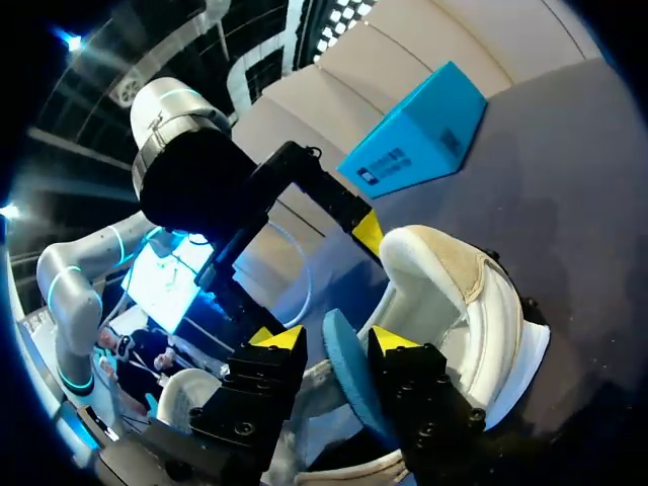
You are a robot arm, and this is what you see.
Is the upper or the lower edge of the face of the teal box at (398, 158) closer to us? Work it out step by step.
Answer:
Normal (right, down, forward): (-0.60, 0.79, -0.11)
Result: Upper.
